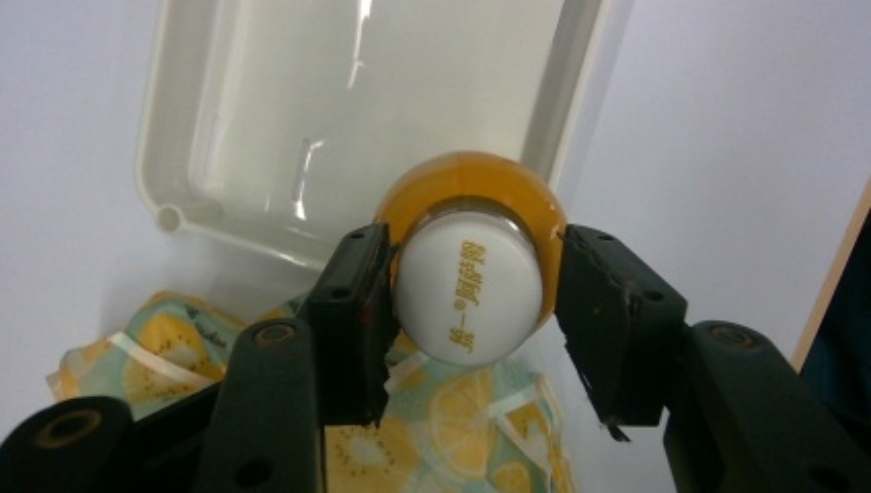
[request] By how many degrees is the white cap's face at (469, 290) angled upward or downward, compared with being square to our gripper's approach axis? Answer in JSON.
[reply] {"direction": "up", "degrees": 3}
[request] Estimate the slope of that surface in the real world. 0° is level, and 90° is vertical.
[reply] 6°
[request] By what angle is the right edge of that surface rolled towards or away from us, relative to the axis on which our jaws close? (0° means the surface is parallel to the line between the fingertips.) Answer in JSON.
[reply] {"direction": "towards", "degrees": 7}
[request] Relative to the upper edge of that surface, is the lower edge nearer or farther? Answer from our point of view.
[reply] farther
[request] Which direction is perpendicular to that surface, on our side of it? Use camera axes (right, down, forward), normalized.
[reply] x=-0.11, y=0.25, z=-0.96
